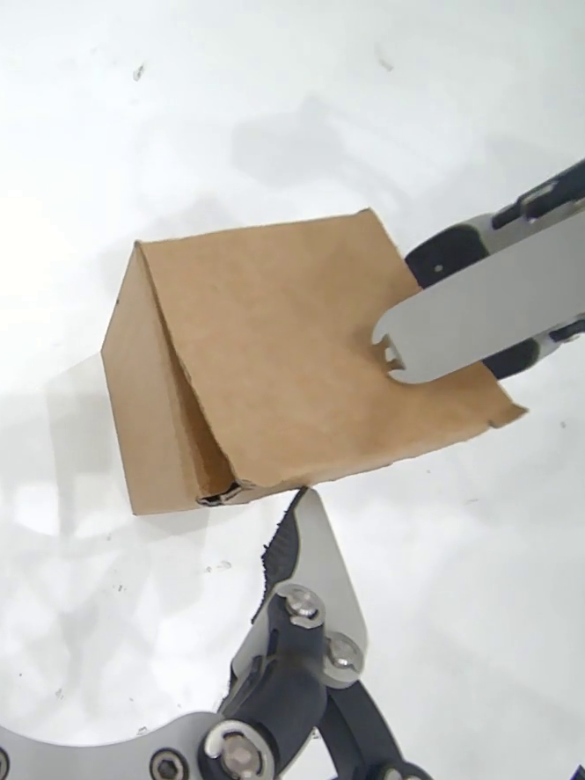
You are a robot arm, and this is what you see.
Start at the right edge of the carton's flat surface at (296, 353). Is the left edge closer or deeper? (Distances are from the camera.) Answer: closer
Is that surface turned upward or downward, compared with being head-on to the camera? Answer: up
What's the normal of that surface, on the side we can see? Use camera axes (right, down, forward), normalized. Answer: (0.39, -0.48, -0.78)
